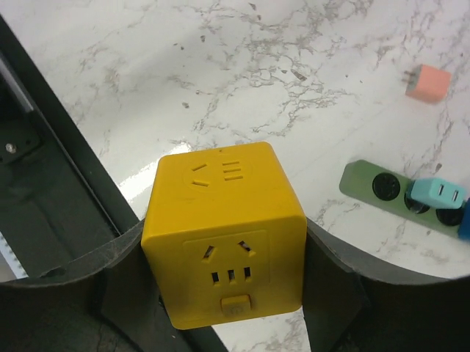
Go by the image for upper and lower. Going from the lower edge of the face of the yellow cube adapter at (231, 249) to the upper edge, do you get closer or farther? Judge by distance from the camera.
Closer.
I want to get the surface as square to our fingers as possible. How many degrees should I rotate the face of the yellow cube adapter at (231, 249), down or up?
Turn it 22° down.
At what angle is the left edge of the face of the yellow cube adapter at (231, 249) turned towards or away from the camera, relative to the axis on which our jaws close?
6° towards the camera.
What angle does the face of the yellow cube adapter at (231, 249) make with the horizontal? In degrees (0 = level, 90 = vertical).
36°.
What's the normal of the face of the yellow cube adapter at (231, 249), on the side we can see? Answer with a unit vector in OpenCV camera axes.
(0.12, 0.46, -0.88)
